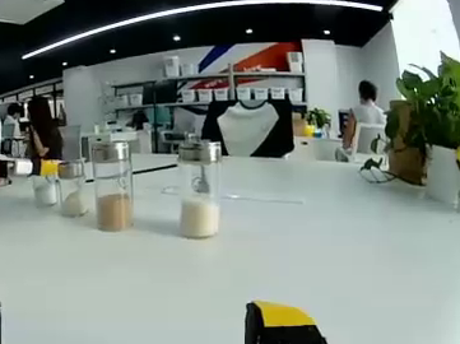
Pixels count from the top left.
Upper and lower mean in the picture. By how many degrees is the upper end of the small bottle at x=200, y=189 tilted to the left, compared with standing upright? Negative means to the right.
0

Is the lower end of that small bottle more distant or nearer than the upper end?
More distant

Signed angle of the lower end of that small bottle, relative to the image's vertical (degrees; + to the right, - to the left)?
-1

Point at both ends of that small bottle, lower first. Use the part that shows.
x=198, y=237 and x=200, y=140

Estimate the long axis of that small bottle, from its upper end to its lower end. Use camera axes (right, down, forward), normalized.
[-0.03, 0.98, 0.17]

